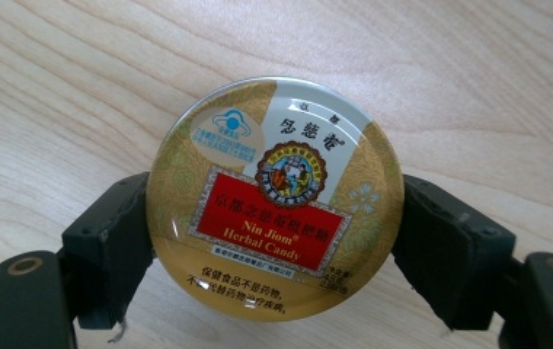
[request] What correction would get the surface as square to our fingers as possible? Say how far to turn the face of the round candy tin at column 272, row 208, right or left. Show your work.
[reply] Normal (right, down, forward): (0.13, 0.26, -0.96)
Fingers: (-0.10, -0.31, 0.95)
Result: Turn it 1 degree left.
